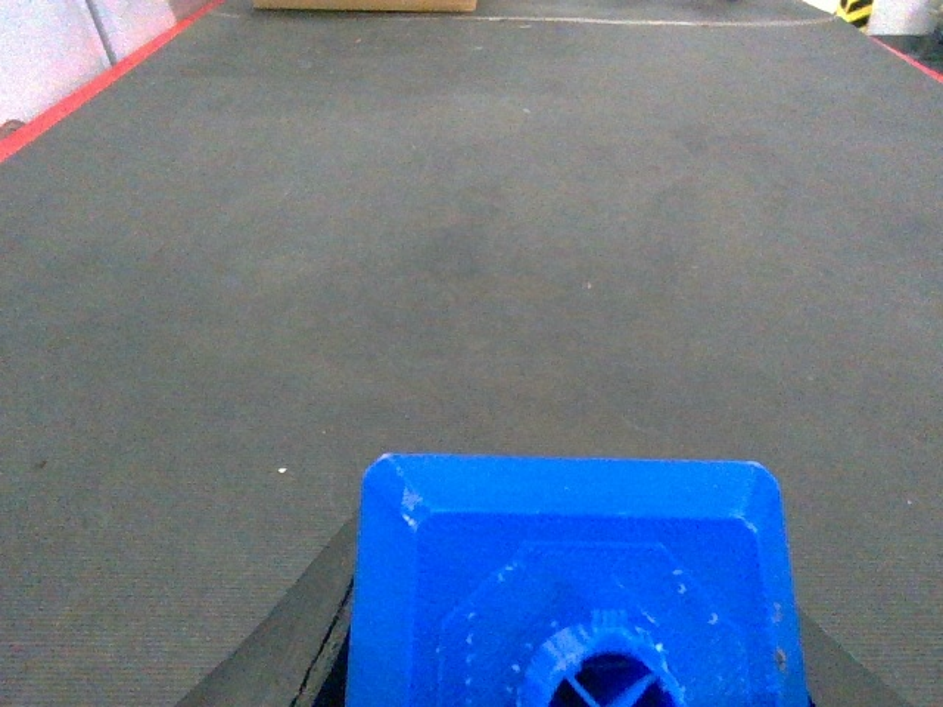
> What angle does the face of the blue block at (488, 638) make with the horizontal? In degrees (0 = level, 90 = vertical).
36°.
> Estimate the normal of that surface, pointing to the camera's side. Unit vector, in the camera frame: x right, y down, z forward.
(0.02, -0.22, -0.97)
